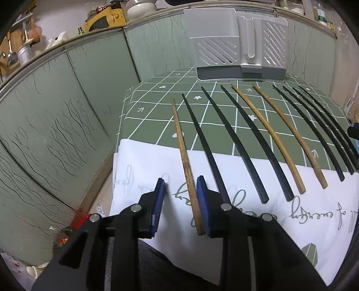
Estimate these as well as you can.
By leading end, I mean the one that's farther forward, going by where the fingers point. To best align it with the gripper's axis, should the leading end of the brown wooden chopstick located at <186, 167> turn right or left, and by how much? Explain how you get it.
Ends: upper <171, 99>; lower <200, 235>
Axis, lower to upper (right, down, forward): [-0.14, -0.68, 0.72]
Fingers: [-0.01, -0.24, 0.97]
Result: turn it 9° right
